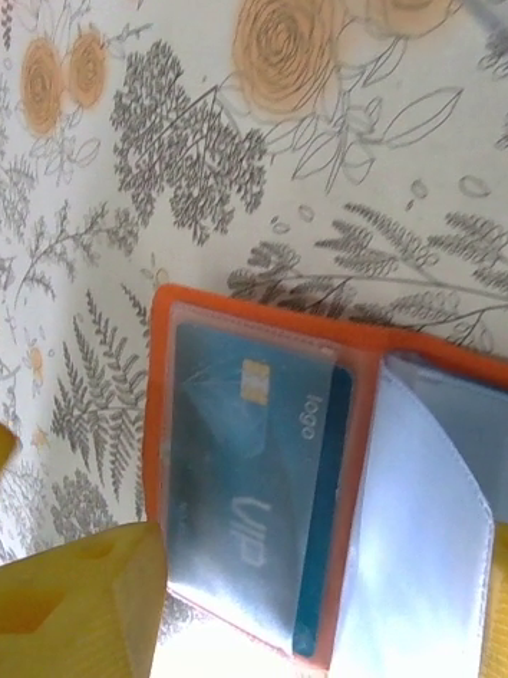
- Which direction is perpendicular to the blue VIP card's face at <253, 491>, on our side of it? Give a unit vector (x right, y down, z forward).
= (-0.61, 0.19, -0.77)
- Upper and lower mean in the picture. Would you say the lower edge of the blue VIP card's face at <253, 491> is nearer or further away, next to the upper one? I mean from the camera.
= further away
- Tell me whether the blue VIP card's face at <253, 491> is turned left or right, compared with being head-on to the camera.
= left
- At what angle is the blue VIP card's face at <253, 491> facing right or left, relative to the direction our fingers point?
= 34 deg left
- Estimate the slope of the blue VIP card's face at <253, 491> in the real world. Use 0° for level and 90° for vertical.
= 9 deg
